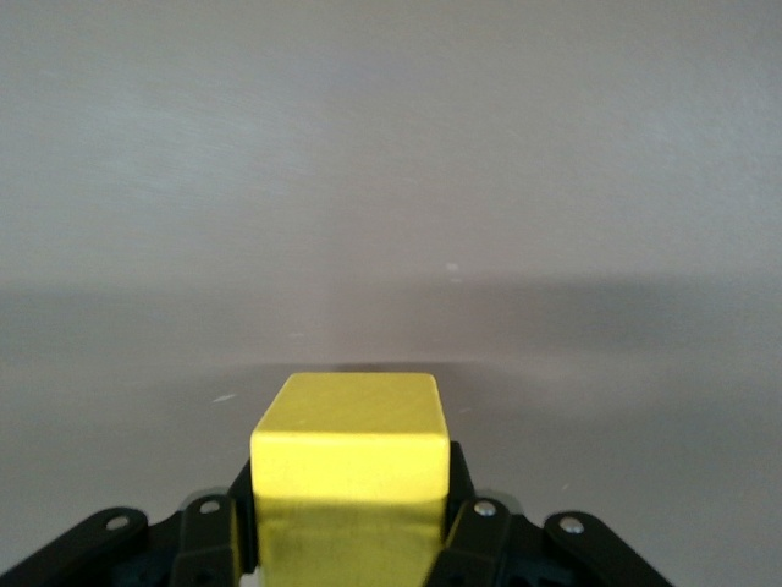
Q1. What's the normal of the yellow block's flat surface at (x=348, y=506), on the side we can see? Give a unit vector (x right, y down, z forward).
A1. x=0.00, y=0.15, z=-0.99

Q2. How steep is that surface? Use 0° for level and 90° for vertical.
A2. 1°.

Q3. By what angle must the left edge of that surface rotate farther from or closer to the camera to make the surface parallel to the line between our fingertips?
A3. 0°.

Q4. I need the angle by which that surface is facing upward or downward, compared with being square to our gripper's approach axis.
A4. Down by 2°.

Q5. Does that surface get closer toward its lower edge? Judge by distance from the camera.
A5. No.

